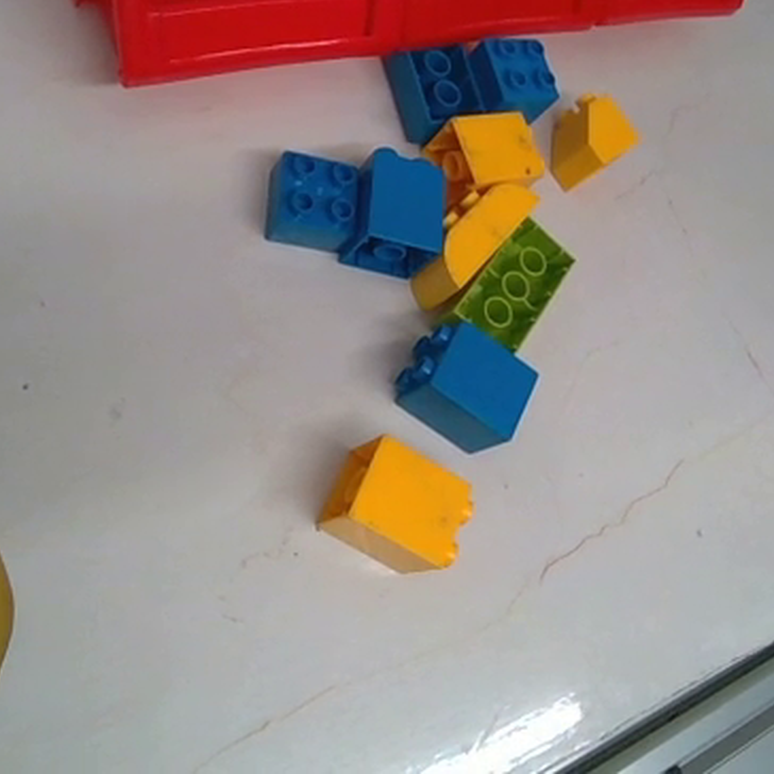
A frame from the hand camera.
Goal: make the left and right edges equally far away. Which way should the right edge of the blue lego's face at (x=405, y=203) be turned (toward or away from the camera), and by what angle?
turn it toward the camera by 28°
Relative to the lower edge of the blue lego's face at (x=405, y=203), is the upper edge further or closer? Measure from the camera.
further
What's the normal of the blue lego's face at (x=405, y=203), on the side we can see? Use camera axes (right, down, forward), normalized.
[0.41, -0.22, -0.88]
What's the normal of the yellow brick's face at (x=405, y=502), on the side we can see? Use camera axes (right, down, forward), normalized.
[0.37, -0.21, -0.90]
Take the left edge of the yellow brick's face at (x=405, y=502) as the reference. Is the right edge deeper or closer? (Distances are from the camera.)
deeper
